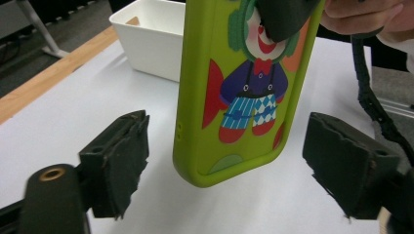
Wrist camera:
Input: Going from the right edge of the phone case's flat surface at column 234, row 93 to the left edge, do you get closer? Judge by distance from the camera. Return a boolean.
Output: true
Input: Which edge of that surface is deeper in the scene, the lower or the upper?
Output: the lower edge
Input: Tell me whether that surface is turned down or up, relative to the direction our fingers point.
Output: down
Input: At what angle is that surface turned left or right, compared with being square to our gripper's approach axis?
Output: right by 36 degrees
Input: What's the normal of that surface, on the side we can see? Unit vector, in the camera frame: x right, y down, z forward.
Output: (0.58, 0.36, -0.73)
